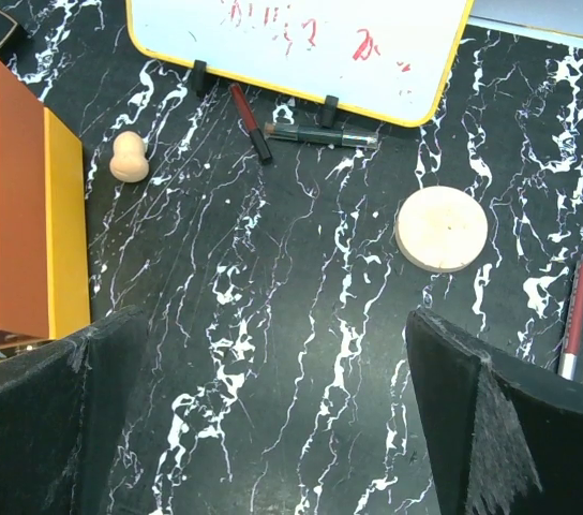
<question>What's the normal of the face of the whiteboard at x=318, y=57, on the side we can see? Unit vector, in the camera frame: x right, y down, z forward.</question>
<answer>(-0.33, 0.53, -0.78)</answer>
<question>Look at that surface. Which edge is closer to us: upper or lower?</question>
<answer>the upper edge</answer>
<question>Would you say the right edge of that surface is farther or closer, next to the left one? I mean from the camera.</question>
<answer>closer</answer>
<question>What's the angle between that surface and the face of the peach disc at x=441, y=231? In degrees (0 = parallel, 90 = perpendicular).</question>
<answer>51°</answer>
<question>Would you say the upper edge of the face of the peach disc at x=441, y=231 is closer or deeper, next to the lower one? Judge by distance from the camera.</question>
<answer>deeper</answer>
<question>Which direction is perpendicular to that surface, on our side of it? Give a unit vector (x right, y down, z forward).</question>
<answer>(-0.09, -0.27, -0.96)</answer>
